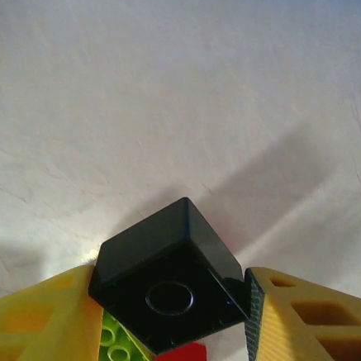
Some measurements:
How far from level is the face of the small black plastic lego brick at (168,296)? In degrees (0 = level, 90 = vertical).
11 degrees.
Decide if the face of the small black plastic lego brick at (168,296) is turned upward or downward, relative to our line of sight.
Down.
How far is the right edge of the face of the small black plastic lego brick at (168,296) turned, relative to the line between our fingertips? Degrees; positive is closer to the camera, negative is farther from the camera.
1
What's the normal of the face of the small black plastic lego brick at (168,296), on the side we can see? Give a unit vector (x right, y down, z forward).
[0.02, 0.44, -0.90]
